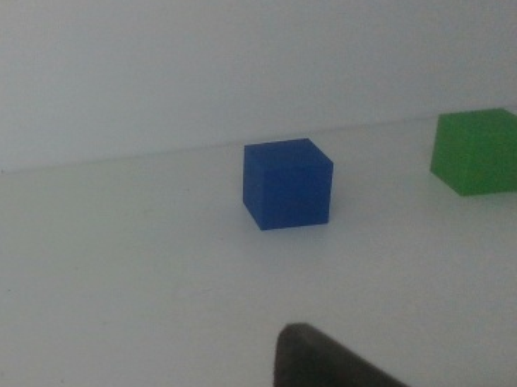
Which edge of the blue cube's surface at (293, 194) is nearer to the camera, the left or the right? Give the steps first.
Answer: Normal (right, down, forward): (0.25, 0.47, -0.85)
Result: Left.
